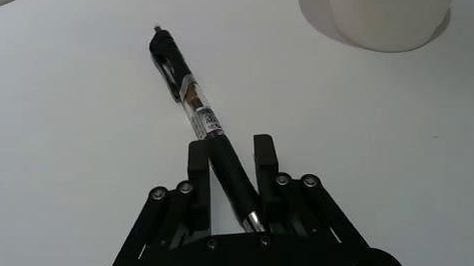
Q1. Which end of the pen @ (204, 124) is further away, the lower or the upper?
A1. Upper.

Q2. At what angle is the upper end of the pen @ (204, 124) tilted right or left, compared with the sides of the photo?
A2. Left by 28 deg.

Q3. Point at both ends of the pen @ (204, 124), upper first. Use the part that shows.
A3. (153, 28) and (262, 231)

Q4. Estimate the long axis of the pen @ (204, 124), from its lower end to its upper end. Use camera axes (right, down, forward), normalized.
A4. (-0.43, -0.69, 0.57)

